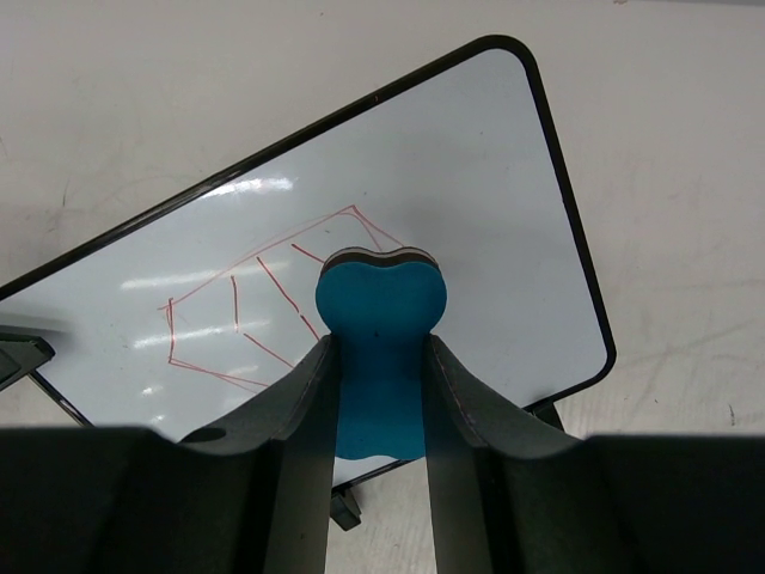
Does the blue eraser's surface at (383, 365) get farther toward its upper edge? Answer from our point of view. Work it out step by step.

Normal (right, down, forward): x=0.08, y=0.39, z=-0.92
Result: No

